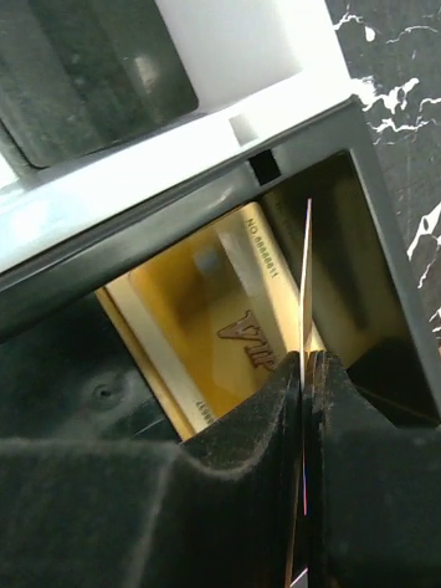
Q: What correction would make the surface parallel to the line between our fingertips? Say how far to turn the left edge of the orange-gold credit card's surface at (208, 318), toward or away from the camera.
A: Turn it 34 degrees away from the camera
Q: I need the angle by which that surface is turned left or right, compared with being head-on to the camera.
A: 22 degrees right
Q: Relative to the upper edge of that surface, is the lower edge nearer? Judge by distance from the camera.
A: Nope
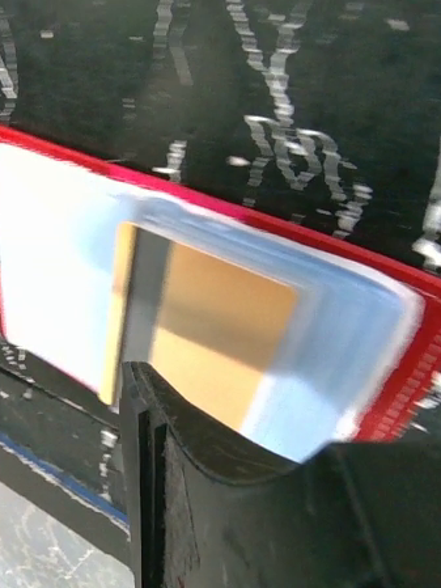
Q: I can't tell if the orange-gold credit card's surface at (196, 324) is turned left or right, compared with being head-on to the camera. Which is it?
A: Left
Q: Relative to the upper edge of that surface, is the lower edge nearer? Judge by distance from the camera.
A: Nope
